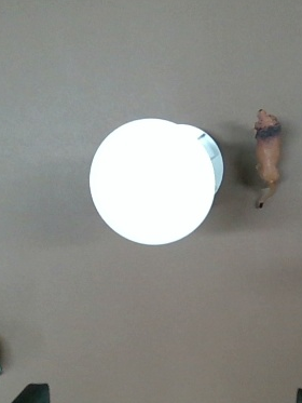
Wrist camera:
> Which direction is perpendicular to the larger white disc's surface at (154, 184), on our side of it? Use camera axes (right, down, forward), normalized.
x=0.03, y=-0.02, z=-1.00
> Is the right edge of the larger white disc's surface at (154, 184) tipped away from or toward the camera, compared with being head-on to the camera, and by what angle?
3 deg away from the camera
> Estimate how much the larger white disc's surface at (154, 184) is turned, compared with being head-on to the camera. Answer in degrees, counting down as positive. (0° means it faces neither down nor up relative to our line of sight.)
-3
